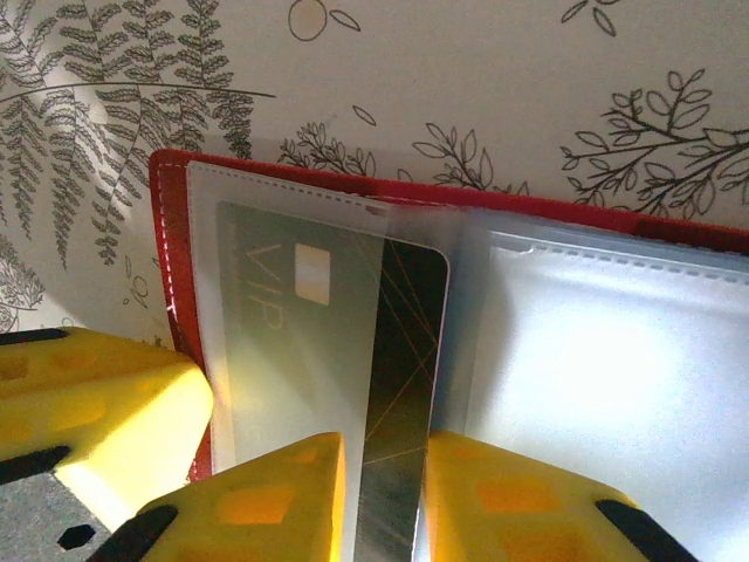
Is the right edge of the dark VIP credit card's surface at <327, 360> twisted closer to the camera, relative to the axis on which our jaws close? yep
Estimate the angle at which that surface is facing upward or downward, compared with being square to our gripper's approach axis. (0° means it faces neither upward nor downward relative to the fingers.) 4° up
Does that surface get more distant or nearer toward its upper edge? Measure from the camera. nearer
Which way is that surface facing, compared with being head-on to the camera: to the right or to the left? left
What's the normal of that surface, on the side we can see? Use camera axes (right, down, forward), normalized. (-0.55, 0.31, -0.77)
